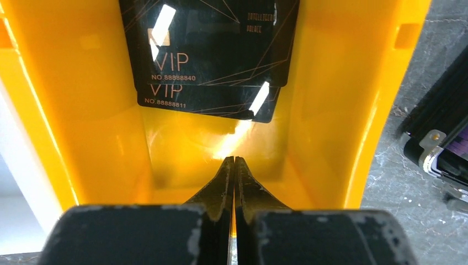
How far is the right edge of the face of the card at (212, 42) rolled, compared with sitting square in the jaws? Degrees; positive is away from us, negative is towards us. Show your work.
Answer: Normal (right, down, forward): (0.10, 0.46, -0.88)
Line between the fingertips: (1.00, 0.00, -0.01)
Result: 6
